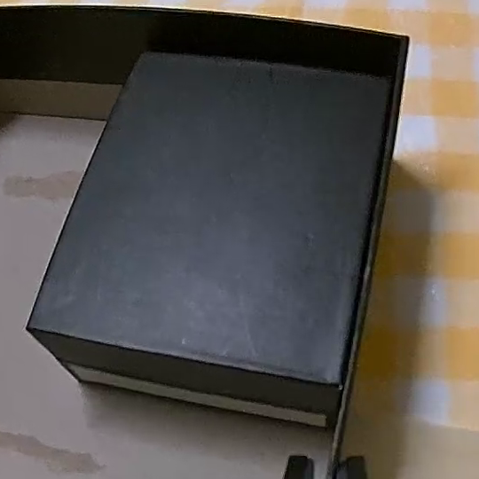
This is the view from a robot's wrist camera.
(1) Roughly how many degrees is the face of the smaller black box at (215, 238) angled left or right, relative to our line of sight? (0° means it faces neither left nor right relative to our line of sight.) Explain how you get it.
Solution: Normal (right, down, forward): (-0.12, -0.47, -0.87)
Result: left by 10 degrees
